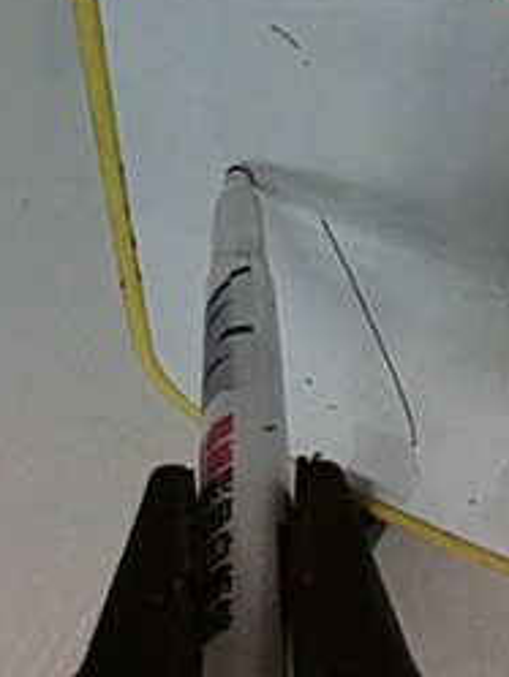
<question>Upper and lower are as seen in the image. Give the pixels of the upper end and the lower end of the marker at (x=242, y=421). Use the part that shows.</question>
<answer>(x=238, y=167) and (x=246, y=676)</answer>
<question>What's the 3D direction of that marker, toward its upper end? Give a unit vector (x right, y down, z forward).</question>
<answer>[-0.02, -0.58, 0.82]</answer>
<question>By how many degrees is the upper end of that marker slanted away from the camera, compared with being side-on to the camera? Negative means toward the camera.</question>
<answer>55</answer>
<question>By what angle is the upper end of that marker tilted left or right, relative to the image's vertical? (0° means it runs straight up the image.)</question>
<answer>1 degree left.</answer>
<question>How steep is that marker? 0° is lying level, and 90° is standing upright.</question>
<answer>36 degrees.</answer>
